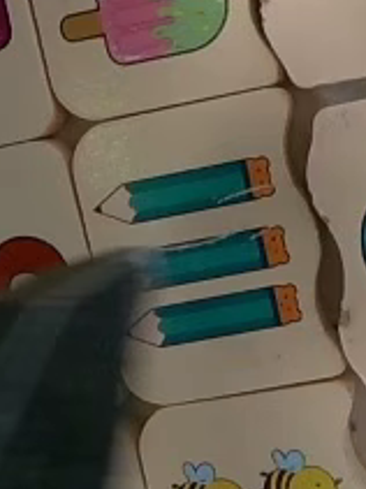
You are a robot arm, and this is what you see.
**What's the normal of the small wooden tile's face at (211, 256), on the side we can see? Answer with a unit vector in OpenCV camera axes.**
(-0.26, 0.19, -0.95)

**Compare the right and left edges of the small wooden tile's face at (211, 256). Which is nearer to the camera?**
Right

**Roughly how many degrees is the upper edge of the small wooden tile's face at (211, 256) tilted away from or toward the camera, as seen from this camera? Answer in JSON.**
{"direction": "toward", "degrees": 12}

